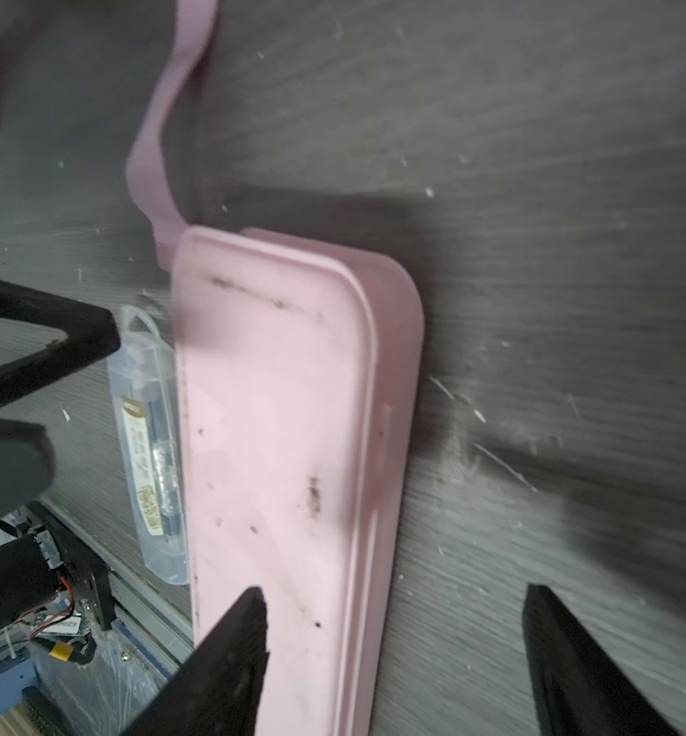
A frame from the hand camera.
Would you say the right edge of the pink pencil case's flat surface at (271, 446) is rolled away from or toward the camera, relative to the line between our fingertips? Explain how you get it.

Normal (right, down, forward): [-0.66, 0.21, -0.72]
Line between the fingertips: [0.99, 0.00, -0.13]
Result: toward

